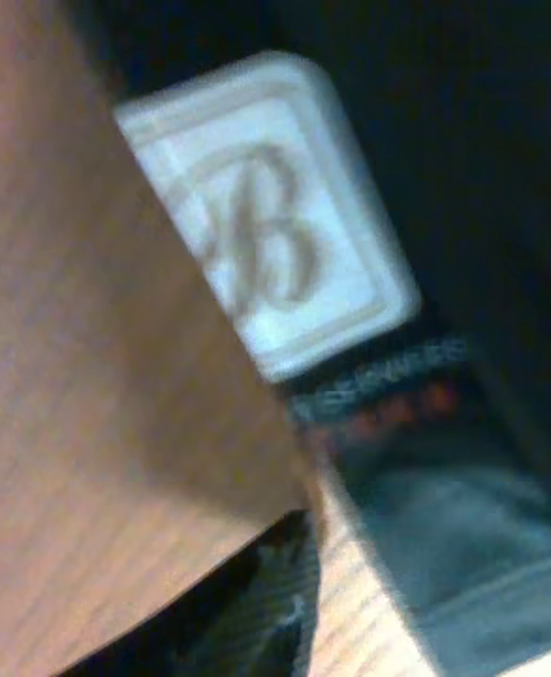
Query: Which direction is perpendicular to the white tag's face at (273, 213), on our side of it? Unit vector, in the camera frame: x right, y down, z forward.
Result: (-0.23, 0.34, -0.91)
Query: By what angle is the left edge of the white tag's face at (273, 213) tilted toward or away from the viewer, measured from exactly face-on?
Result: away by 14 degrees
